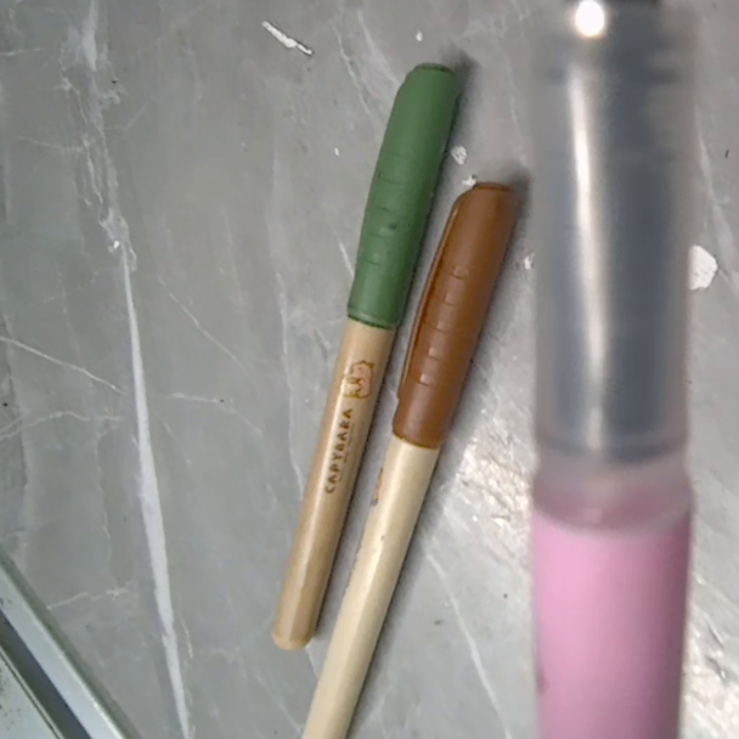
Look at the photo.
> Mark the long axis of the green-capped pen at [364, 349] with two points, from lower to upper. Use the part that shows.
[292, 648] and [434, 63]
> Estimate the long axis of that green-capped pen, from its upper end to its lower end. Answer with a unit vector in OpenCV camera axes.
[-0.24, 0.95, 0.22]
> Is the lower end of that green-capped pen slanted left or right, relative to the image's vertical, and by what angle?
14° left
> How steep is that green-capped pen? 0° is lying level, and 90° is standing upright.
2°
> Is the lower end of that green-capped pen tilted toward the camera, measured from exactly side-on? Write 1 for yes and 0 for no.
0
